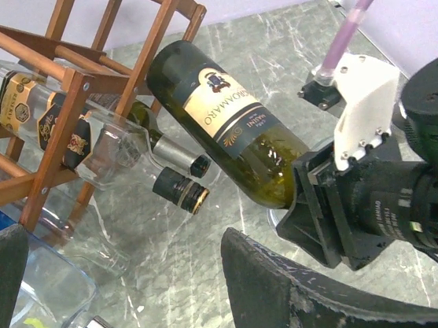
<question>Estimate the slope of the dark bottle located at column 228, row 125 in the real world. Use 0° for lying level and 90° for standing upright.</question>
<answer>4°.</answer>
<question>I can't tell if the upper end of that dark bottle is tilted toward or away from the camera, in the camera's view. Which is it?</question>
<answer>Away.</answer>
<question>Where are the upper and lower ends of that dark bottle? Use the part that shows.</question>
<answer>column 160, row 52 and column 296, row 201</answer>
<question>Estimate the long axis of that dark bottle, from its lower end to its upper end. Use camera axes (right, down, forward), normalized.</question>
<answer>(-0.63, -0.75, 0.22)</answer>
